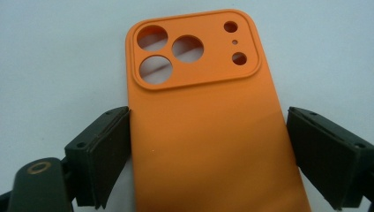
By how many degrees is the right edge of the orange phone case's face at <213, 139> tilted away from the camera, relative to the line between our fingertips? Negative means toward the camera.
-2
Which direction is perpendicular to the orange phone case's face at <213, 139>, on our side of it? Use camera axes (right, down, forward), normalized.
[-0.04, -0.13, -0.99]
